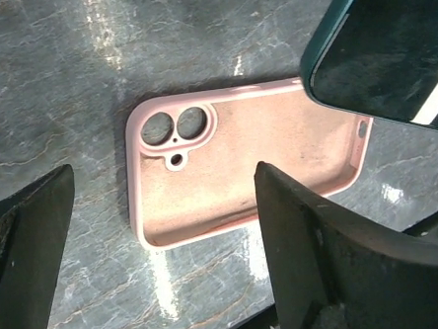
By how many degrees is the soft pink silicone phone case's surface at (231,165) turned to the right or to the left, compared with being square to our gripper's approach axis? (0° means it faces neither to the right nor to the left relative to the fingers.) 29° right
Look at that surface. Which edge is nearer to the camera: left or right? left
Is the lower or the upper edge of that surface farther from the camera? lower
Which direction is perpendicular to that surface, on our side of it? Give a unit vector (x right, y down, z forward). x=0.54, y=0.41, z=-0.73
